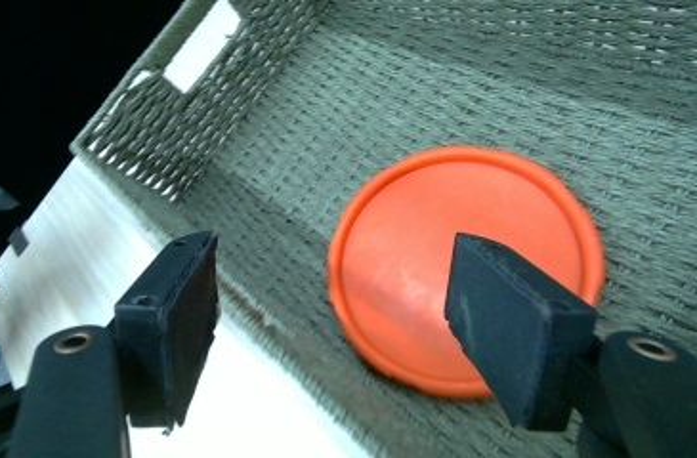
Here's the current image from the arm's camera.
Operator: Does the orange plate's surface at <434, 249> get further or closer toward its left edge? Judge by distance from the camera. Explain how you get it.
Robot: Normal (right, down, forward): (-0.34, -0.34, -0.88)
Result: Further
